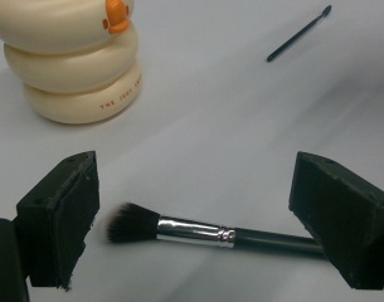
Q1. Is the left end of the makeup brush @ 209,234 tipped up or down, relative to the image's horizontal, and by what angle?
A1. 7 deg up

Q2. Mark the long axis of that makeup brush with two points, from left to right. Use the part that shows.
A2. 107,221 and 323,248

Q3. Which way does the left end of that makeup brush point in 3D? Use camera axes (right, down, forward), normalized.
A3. (-0.99, -0.10, 0.00)

